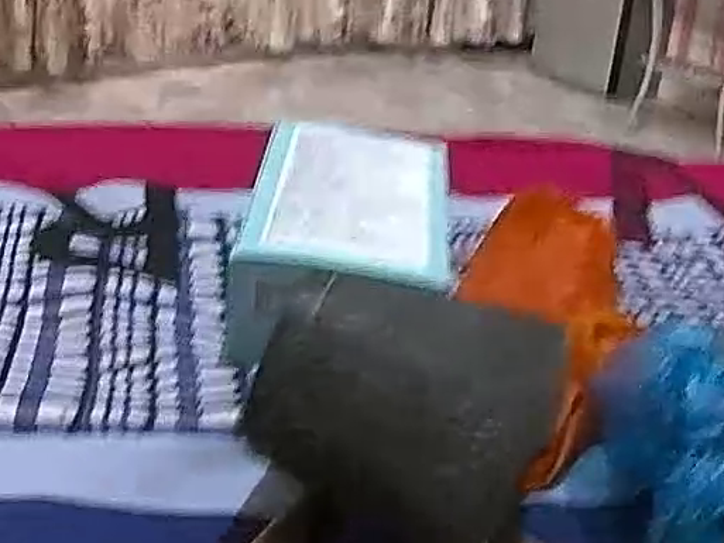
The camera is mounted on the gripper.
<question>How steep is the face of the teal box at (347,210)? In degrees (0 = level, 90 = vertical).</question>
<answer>5 deg</answer>
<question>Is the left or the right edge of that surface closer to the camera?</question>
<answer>Left</answer>
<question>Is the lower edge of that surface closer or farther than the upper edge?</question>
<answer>Closer</answer>
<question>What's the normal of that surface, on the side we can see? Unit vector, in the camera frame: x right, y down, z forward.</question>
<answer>[0.16, -0.81, -0.56]</answer>
